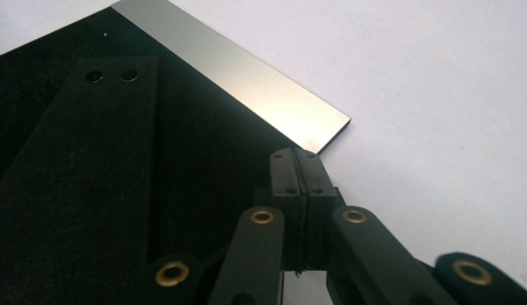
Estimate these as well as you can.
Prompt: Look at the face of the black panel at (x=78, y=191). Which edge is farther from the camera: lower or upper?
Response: upper

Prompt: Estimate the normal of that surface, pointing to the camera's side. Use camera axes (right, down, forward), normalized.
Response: [0.04, -0.53, -0.85]

